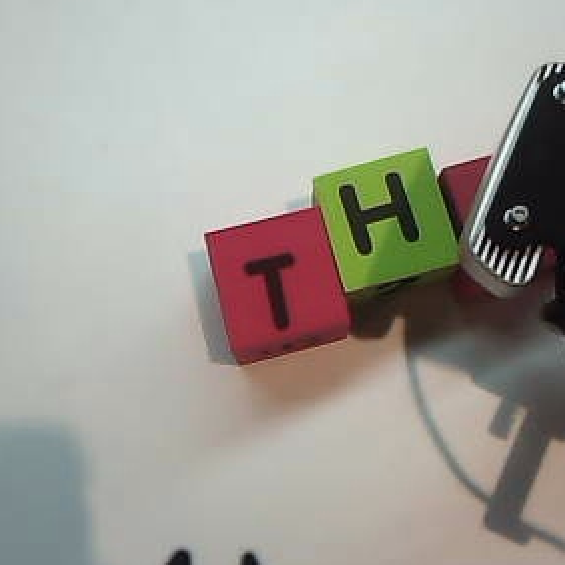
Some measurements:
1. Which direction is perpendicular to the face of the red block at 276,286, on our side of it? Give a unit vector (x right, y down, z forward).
x=-0.02, y=-0.21, z=-0.98
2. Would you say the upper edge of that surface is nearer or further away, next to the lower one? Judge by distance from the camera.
further away
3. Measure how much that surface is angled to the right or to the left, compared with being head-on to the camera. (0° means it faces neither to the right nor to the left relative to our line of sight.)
left by 2°
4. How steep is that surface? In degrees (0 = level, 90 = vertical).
1°
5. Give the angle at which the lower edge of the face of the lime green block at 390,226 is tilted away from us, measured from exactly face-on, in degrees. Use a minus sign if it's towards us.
-15
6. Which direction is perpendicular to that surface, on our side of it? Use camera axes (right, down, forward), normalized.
x=-0.03, y=-0.20, z=-0.98
